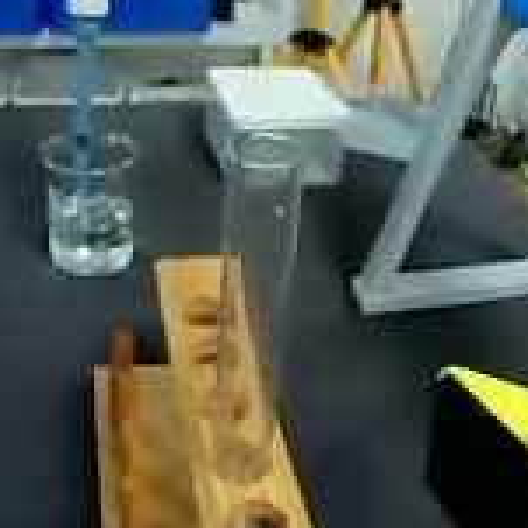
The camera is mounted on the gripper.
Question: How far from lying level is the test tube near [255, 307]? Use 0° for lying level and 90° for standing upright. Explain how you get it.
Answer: Ends: upper [266, 131]; lower [240, 481]
Axis, lower to upper (right, down, forward): (0.06, -0.83, -0.56)
Up: (0.08, -0.84, -0.54)
Result: 88°

